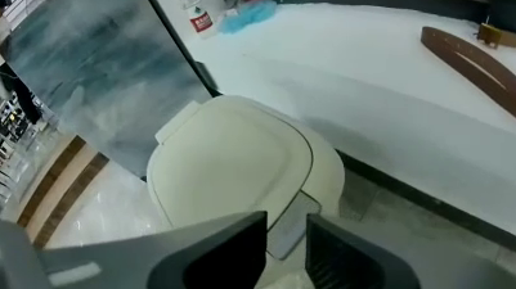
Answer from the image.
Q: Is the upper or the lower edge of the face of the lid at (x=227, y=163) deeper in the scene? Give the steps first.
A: Normal (right, down, forward): [-0.41, -0.53, -0.75]
Result: upper
